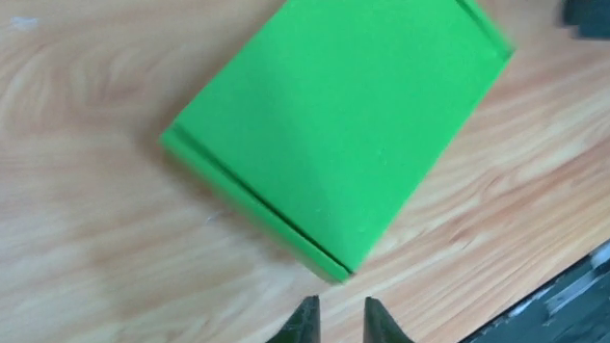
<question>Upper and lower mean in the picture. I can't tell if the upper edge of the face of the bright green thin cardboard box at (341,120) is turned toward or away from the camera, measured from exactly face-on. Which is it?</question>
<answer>Away from the camera</answer>
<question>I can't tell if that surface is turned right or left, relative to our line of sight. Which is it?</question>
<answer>Right</answer>
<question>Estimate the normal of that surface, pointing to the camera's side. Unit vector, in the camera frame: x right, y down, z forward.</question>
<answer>x=0.26, y=-0.17, z=-0.95</answer>
